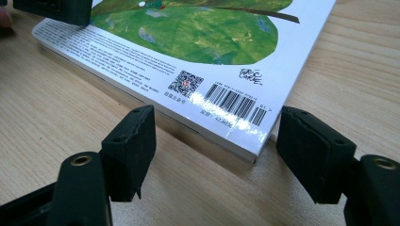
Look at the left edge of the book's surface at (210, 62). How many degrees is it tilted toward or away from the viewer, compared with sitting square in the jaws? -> 6 degrees away from the viewer.
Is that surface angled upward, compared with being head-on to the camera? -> Yep.
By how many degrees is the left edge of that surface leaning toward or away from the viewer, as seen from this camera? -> 4 degrees away from the viewer.
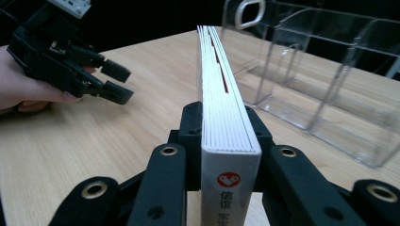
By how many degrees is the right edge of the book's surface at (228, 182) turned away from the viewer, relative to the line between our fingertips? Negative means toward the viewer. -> 0
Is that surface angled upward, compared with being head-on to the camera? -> Nope.
